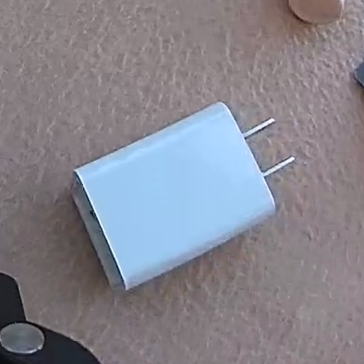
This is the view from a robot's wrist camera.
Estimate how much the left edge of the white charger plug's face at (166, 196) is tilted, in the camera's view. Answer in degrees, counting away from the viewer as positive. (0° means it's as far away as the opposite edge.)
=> -13
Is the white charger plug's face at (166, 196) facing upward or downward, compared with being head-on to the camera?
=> up
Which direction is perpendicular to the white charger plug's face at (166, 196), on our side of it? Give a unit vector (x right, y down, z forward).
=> [0.25, -0.24, -0.94]
